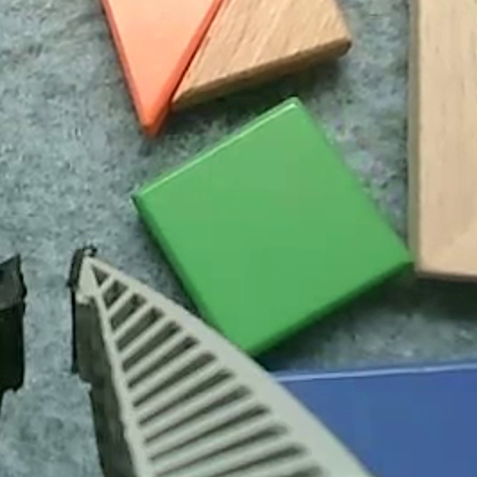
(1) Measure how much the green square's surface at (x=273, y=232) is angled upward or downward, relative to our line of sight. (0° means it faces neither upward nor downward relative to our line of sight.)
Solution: Up by 10 degrees.
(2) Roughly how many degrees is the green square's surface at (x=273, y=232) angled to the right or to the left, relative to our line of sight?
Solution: Right by 4 degrees.
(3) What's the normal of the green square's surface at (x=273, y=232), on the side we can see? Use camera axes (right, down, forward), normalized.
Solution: x=0.02, y=-0.17, z=-0.99
